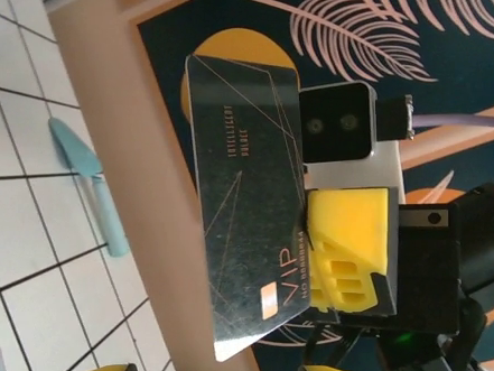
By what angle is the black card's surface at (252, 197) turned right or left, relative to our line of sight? 52° right
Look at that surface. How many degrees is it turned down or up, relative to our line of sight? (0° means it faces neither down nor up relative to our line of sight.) 1° down
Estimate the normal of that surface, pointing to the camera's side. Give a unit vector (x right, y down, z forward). [0.78, 0.00, -0.63]
